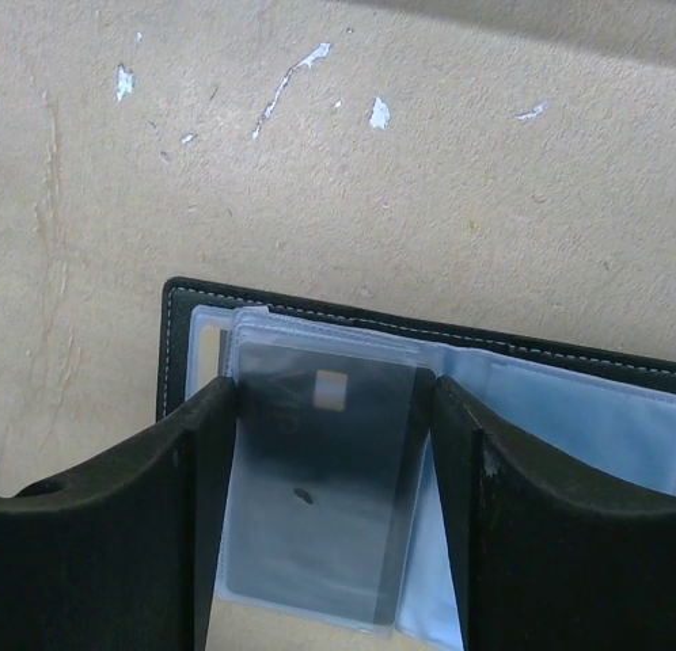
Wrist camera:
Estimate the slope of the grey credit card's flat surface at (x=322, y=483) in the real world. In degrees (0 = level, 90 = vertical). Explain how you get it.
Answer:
Normal (right, down, forward): [-0.13, 0.30, -0.95]
Up: [-0.19, 0.29, -0.94]
Result: 4 degrees
